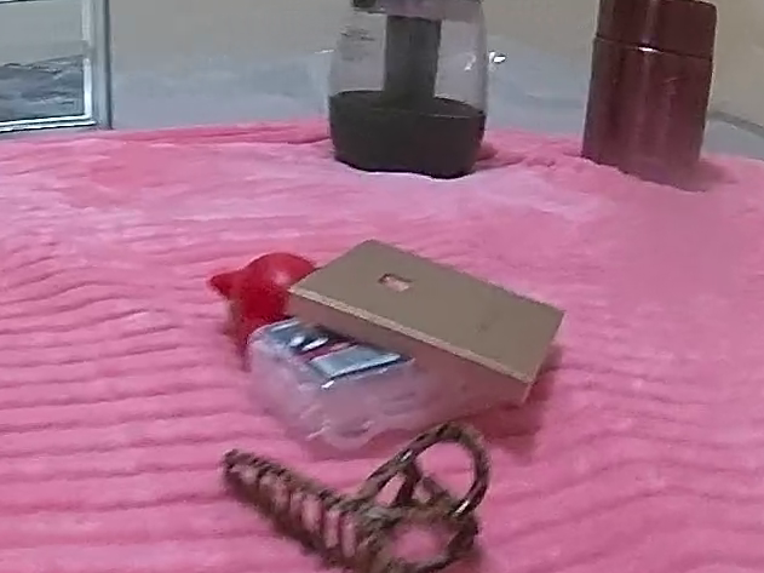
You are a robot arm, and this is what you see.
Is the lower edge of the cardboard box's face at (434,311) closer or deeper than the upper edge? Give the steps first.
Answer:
Normal (right, down, forward): (0.25, -0.90, -0.35)
Result: Closer.
